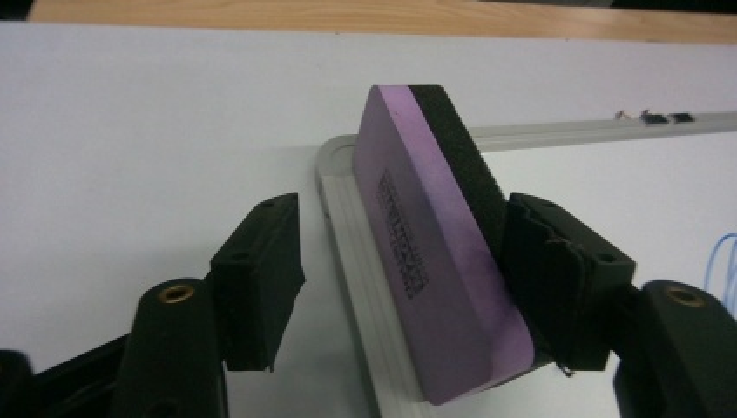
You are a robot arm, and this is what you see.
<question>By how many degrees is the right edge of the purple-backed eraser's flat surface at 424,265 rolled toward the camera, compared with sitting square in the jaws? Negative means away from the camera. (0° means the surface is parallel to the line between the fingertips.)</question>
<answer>68</answer>
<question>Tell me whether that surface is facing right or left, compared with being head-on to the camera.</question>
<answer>left</answer>
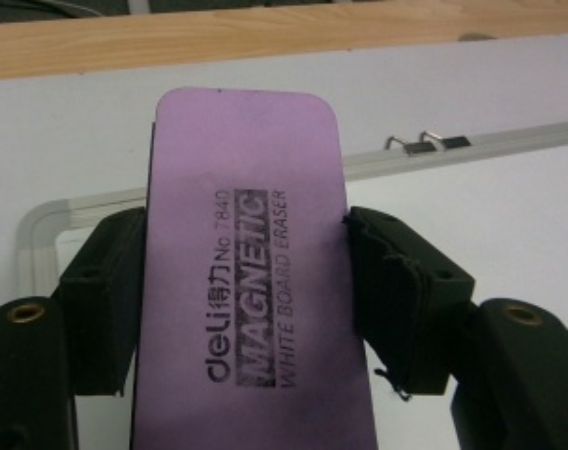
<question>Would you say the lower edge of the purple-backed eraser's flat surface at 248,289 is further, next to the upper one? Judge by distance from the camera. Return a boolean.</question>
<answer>false</answer>
